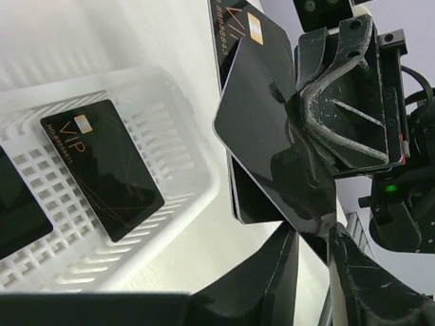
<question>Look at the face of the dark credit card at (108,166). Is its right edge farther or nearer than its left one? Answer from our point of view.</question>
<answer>farther</answer>
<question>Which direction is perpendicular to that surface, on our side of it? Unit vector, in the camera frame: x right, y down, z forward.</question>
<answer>x=0.78, y=-0.27, z=-0.56</answer>
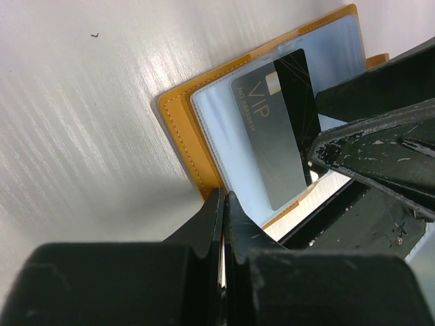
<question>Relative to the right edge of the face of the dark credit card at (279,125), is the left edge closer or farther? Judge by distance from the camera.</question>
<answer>closer</answer>
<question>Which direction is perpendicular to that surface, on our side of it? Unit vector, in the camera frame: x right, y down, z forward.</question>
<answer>x=0.44, y=0.19, z=-0.88</answer>
